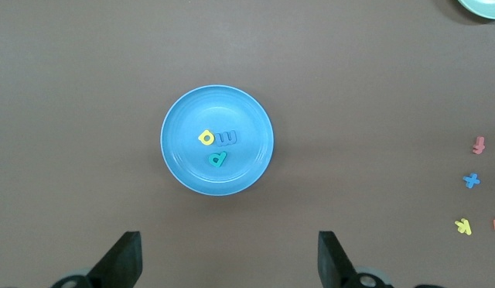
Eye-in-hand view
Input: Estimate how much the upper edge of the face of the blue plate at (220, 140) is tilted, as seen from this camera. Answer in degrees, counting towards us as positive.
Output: 10
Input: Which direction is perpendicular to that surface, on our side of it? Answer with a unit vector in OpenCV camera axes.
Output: [0.03, 0.18, -0.98]
